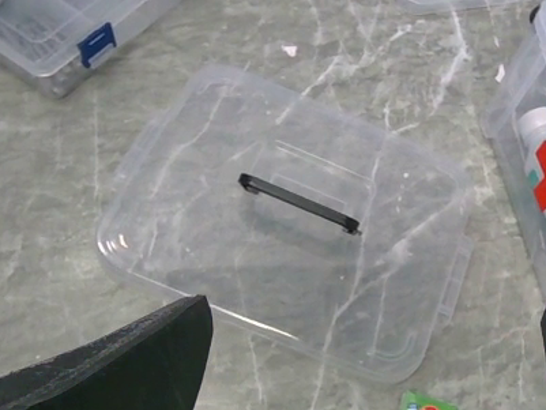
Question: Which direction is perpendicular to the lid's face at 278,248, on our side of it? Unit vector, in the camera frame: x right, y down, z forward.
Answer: (0.04, -0.44, -0.90)

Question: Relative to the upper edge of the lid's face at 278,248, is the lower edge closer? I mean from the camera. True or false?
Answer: true

